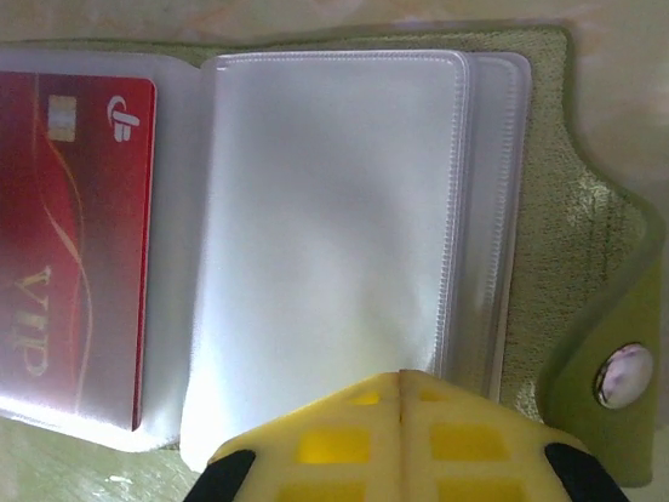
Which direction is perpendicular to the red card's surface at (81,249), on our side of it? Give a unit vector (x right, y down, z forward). [-0.36, 0.15, -0.92]
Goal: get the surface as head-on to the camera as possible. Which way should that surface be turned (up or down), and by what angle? Turn it 12 deg up.
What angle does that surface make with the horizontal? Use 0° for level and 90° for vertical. 10 deg.
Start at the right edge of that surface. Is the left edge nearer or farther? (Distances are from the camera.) Farther.
